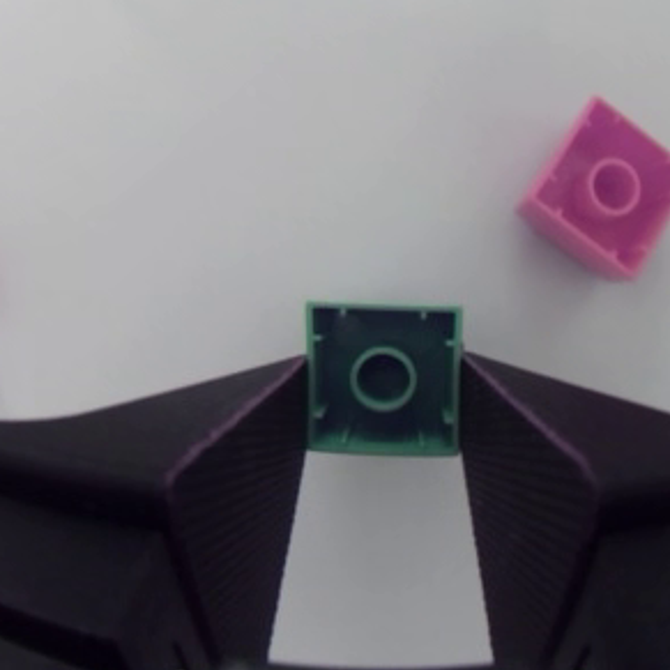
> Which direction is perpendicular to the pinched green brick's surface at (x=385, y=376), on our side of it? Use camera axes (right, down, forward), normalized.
x=-0.13, y=0.01, z=-0.99
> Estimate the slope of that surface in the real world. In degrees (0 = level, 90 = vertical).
5°.
